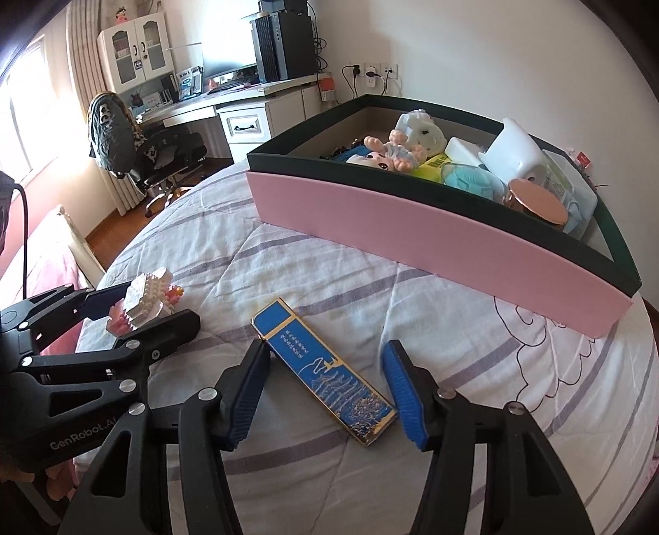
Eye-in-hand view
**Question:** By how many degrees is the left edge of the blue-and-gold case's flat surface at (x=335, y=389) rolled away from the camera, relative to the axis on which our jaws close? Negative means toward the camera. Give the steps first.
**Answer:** Normal (right, down, forward): [-0.02, -0.61, -0.79]
Line between the fingertips: [1.00, 0.00, 0.02]
Result: 2

